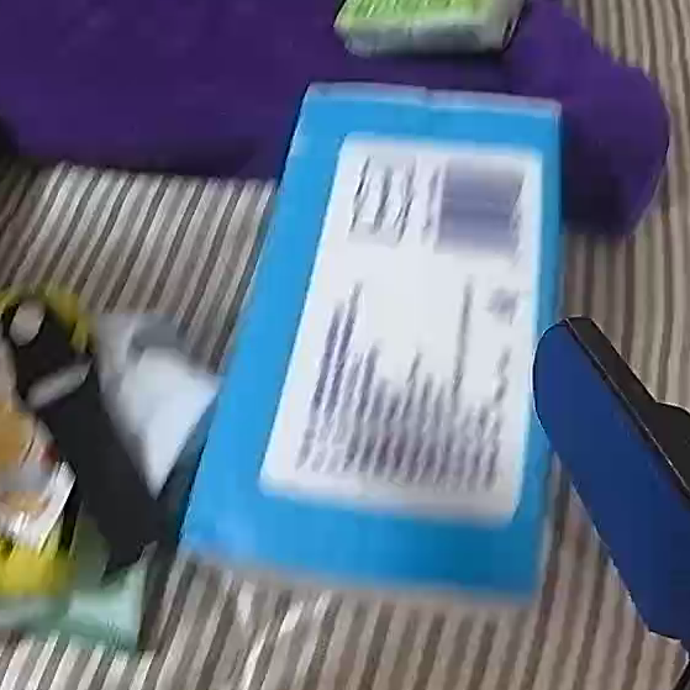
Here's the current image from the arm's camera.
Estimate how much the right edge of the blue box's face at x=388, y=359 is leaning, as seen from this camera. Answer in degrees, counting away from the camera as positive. -1
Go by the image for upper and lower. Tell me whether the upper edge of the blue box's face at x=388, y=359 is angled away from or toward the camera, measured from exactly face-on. away
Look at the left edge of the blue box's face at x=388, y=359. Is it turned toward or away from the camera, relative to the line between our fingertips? away
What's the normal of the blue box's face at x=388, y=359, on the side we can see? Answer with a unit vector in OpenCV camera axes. [-0.06, -0.42, -0.91]
